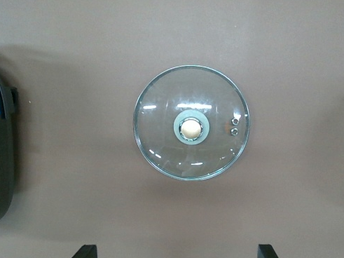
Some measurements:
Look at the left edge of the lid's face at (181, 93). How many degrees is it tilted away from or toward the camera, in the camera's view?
4° away from the camera

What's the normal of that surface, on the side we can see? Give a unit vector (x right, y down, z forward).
[-0.10, 0.15, -0.98]

